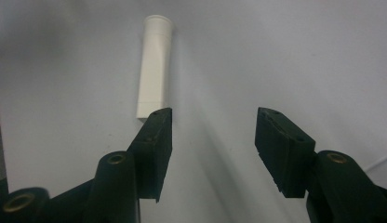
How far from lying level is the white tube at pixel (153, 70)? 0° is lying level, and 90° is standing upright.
0 deg
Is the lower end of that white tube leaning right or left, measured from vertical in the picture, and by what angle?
5 deg left
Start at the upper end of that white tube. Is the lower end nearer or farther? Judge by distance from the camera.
nearer
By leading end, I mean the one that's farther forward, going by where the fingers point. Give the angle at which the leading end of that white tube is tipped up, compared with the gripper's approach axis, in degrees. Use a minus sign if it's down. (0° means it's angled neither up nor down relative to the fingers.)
52
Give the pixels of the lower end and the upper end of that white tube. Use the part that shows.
(149, 121) and (158, 15)
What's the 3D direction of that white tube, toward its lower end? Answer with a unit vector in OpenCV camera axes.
(-0.01, 0.94, -0.35)
